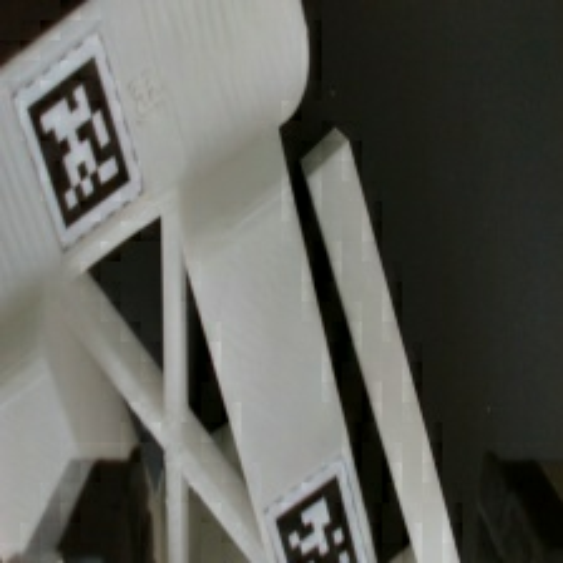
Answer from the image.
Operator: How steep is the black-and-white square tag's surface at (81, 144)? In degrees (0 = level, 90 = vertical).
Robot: 3°
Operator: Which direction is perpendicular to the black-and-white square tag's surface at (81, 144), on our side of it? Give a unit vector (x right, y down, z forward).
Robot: [0.06, 0.27, -0.96]
